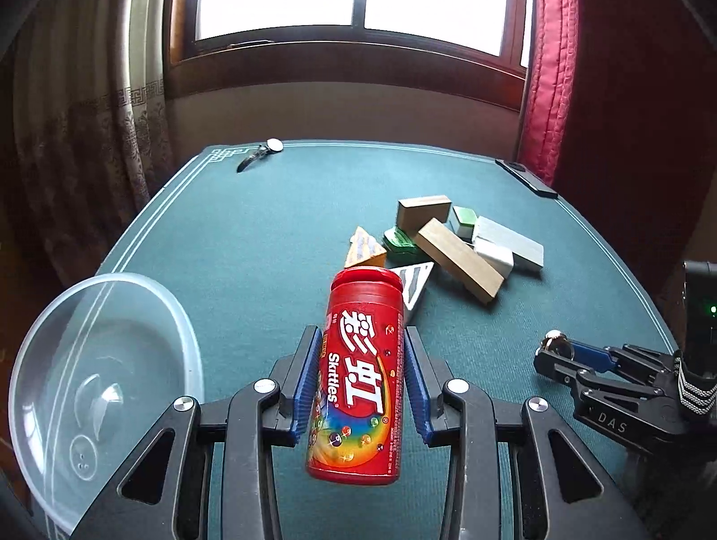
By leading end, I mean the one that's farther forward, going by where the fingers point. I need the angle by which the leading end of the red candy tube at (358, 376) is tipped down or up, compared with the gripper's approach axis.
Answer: Up by 40 degrees
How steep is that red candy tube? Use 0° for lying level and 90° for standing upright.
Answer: 14 degrees
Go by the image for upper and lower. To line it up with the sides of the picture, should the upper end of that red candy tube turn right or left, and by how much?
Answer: Turn it left by 4 degrees
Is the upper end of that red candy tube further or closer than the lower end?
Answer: Further
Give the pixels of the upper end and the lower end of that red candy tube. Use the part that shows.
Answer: (365, 266) and (350, 483)
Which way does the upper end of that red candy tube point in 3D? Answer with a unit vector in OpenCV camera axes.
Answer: [0.07, -0.84, 0.53]
